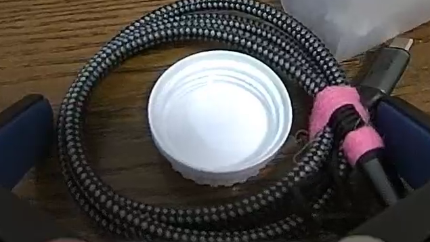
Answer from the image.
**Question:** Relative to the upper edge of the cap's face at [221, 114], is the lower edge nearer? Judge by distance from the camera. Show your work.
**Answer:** Normal (right, down, forward): [-0.03, -0.47, -0.88]
Result: Yep

